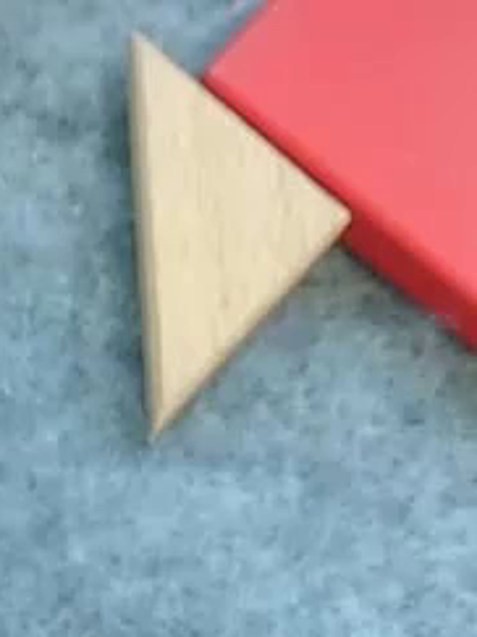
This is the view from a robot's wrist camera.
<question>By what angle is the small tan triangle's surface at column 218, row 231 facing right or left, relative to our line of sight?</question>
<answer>right by 9 degrees</answer>
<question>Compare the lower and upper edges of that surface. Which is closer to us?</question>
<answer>the lower edge</answer>
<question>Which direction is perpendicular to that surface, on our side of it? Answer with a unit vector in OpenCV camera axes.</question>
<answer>x=0.16, y=-0.36, z=-0.92</answer>
